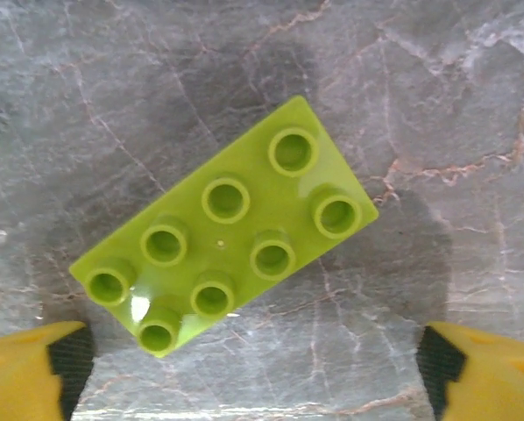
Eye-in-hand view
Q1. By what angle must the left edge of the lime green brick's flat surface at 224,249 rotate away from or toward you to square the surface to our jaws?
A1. turn it toward me by 1°

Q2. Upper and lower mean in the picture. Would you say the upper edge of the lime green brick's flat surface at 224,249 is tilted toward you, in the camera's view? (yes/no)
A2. yes

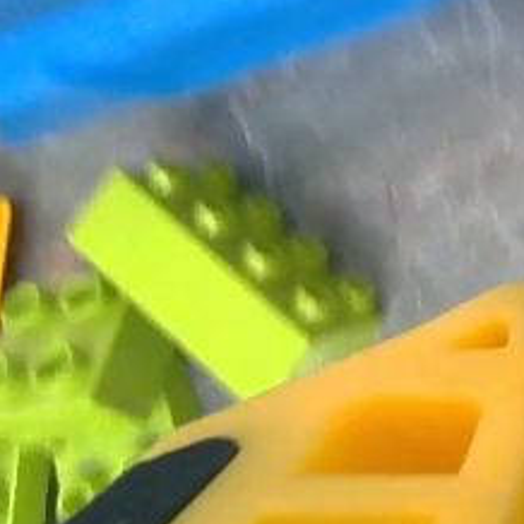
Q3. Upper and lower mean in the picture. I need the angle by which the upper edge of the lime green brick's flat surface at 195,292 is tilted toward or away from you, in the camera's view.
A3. toward by 6°

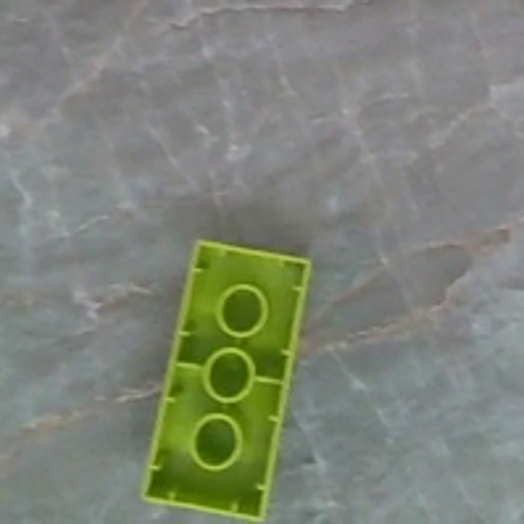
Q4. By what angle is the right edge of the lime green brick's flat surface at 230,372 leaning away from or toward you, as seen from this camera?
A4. toward by 7°

